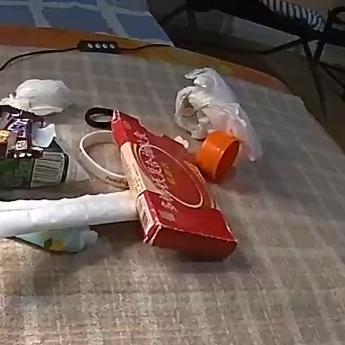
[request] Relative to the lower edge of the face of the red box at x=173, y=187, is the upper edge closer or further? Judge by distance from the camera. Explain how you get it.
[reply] Normal (right, down, forward): (0.51, -0.73, -0.45)
Result: further
